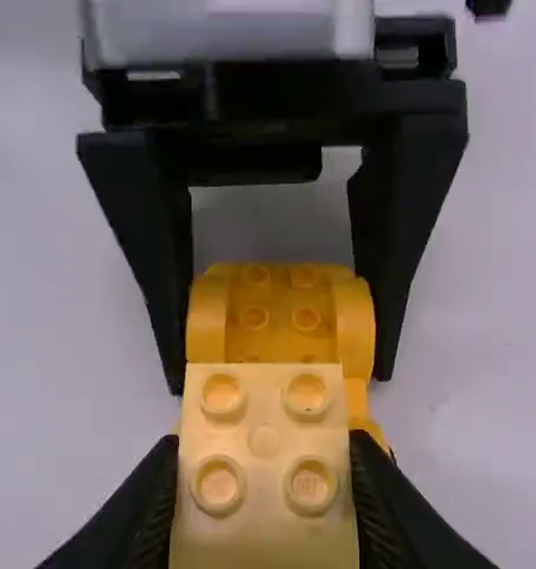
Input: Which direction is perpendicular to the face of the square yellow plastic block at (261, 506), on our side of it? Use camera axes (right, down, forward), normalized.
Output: x=0.00, y=-0.52, z=-0.85
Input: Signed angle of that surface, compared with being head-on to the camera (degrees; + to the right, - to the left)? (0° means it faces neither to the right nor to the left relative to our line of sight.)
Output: -1
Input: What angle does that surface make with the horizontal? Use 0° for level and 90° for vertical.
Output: 2°
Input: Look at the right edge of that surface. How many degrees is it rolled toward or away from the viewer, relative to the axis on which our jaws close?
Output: 1° away
